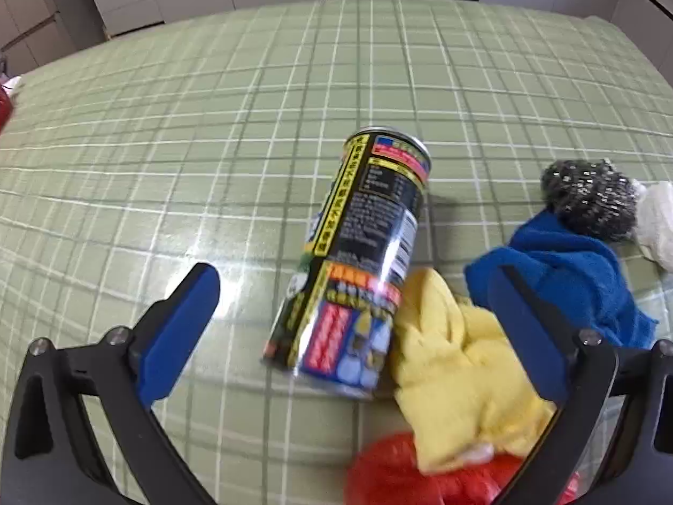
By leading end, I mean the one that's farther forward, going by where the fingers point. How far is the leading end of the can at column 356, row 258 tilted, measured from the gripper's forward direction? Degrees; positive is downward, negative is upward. -39
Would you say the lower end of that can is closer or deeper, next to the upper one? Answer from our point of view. Closer
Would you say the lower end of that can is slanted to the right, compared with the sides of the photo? No
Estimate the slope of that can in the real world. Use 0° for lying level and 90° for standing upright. 0°
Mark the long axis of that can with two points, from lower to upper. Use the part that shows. column 313, row 384 and column 396, row 130
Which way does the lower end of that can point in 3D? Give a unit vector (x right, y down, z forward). [-0.31, 0.88, -0.35]
